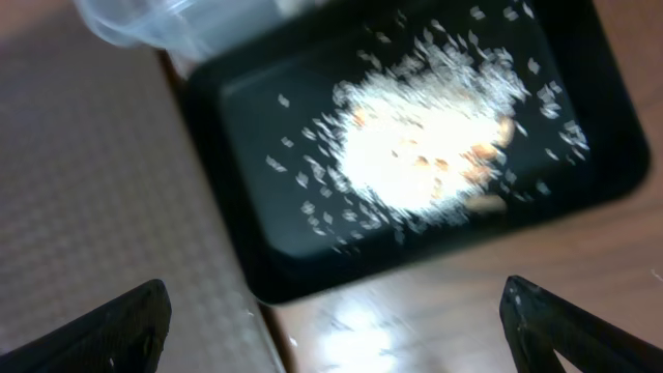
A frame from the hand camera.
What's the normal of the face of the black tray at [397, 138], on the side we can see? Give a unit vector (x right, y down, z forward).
x=-0.16, y=0.06, z=-0.99
